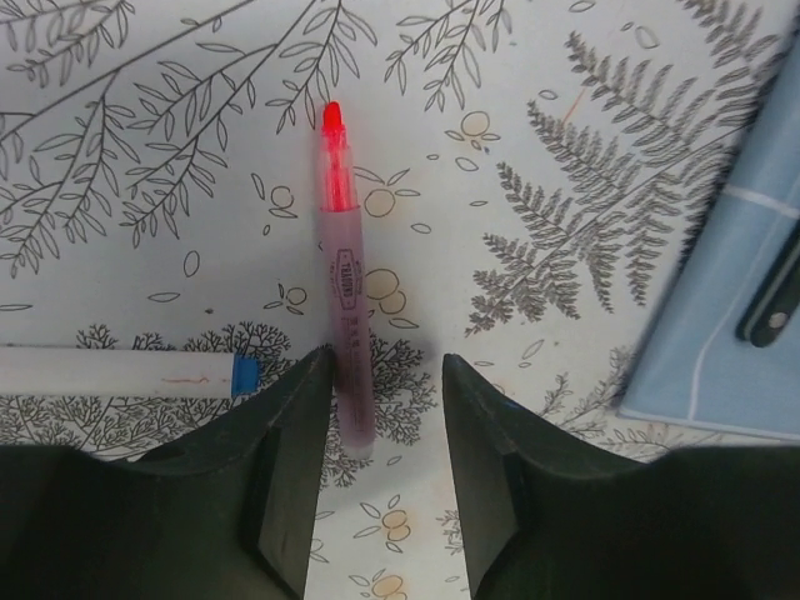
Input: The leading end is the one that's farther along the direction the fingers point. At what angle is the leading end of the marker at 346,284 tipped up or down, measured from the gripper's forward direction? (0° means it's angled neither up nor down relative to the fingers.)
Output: 65° up.
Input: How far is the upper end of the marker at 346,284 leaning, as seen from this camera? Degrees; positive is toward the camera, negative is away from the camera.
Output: 25
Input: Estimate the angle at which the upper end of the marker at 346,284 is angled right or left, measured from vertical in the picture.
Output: 4° left.
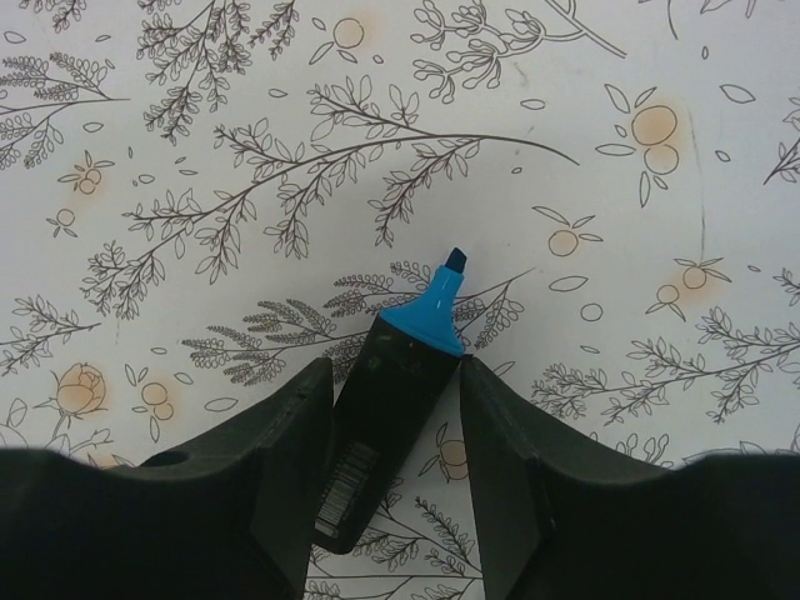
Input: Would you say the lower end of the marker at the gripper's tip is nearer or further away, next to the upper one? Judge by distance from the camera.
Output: Further away.
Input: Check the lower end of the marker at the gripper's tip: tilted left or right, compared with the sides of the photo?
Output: Left.
